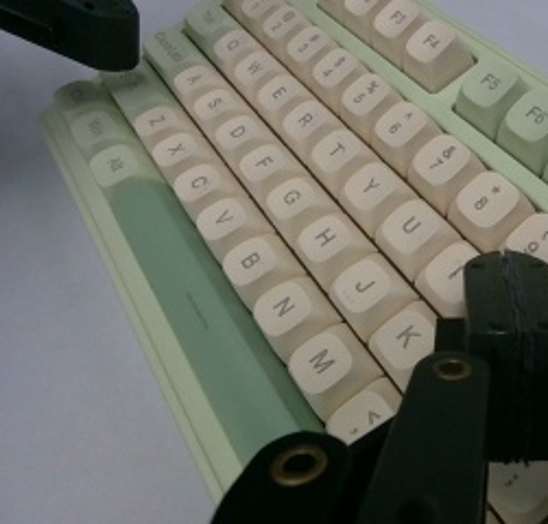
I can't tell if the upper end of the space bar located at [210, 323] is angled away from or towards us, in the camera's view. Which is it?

Away

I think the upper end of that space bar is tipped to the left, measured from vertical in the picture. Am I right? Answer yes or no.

Yes

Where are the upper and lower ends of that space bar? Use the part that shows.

[130, 181] and [285, 454]

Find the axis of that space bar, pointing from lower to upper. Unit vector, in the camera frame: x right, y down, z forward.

x=-0.42, y=-0.63, z=0.65

